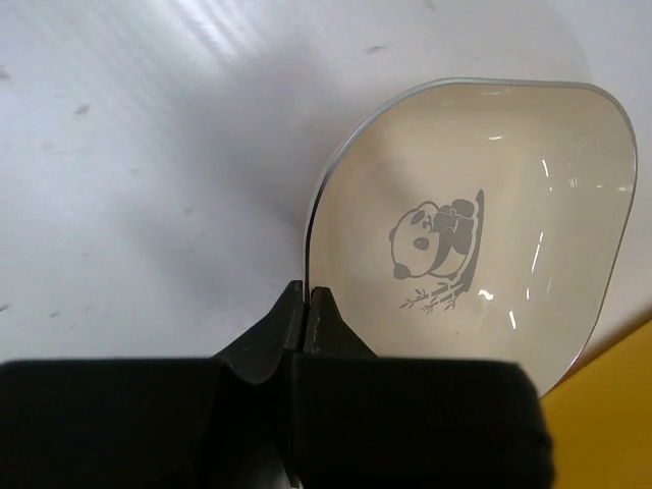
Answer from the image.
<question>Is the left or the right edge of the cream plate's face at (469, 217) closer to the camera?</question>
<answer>the left edge</answer>
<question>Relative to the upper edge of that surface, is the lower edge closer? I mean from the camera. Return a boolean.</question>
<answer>false</answer>
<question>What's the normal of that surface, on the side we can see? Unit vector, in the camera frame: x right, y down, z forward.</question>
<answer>(0.22, 0.32, -0.92)</answer>
